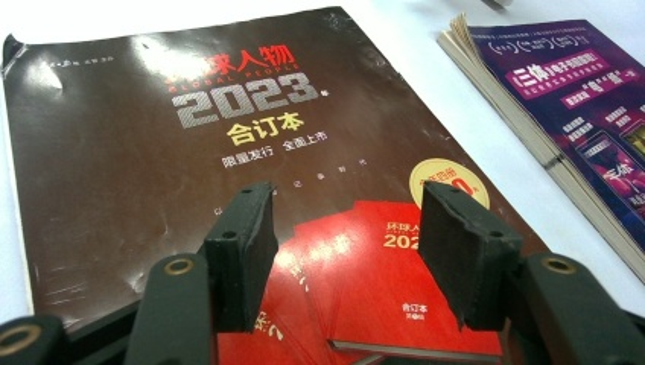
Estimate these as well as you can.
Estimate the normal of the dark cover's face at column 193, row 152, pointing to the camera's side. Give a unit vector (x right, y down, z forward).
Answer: x=0.20, y=-0.53, z=-0.82
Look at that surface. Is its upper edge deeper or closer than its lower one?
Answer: deeper
